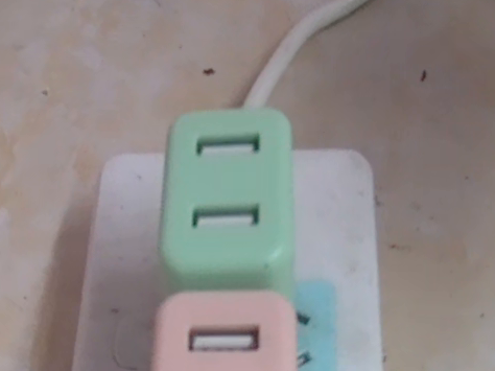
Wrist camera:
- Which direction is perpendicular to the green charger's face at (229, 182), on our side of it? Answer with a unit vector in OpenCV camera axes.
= [-0.02, -0.72, -0.69]
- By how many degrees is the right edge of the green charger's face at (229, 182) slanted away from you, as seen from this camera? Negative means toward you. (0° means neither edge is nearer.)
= -3
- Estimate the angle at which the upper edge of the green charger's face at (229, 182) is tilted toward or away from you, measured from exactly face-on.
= 46 deg away
